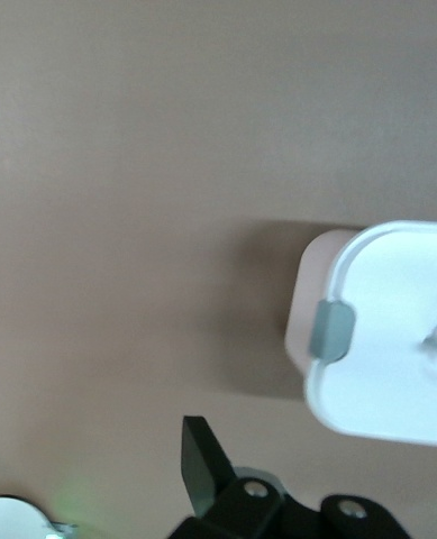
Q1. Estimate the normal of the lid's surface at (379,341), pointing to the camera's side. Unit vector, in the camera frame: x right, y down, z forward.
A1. x=0.25, y=0.22, z=-0.94

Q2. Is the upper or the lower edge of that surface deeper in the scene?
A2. The lower edge

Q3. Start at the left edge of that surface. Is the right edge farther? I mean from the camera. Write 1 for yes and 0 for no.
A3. 1

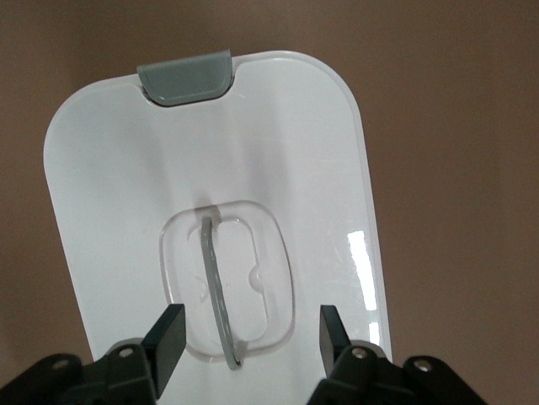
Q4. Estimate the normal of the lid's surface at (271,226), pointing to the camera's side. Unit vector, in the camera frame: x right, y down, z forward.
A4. x=0.03, y=0.14, z=-0.99

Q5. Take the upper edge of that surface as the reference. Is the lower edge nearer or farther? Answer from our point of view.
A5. Farther

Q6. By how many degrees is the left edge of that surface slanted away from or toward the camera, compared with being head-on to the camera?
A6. Toward the camera by 2 degrees

